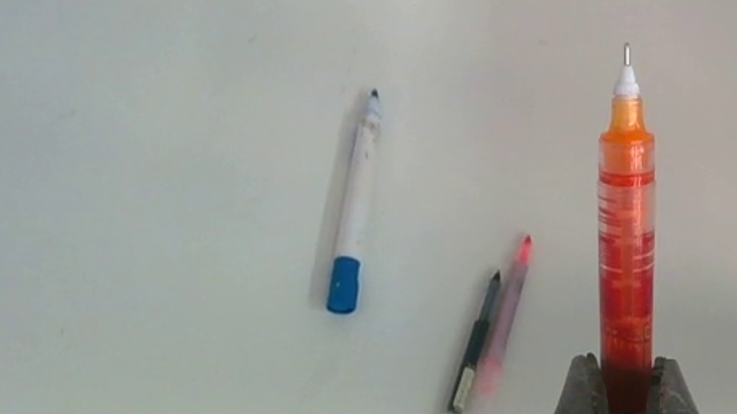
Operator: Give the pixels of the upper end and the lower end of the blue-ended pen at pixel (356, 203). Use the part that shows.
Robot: (374, 90) and (338, 313)
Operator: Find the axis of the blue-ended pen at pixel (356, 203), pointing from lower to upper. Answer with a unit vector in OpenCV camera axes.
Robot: (0.14, -0.84, 0.52)
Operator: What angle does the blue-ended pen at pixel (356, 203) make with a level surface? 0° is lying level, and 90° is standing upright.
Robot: 0°
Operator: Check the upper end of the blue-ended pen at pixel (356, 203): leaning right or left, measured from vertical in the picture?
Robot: Right
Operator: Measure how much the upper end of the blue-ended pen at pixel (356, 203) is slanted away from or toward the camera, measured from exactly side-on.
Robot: Away from the camera by 32°
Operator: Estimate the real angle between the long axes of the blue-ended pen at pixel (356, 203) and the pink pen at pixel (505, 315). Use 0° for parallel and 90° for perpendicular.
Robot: 13°
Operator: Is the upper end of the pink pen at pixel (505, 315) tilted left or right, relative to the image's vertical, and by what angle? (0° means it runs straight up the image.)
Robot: Right by 16°
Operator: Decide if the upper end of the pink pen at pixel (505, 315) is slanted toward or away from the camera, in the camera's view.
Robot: Away from the camera
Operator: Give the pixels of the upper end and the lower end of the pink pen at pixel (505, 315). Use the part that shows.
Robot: (529, 235) and (482, 396)
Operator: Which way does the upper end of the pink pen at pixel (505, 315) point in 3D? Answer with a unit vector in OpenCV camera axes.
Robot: (0.35, -0.79, 0.51)
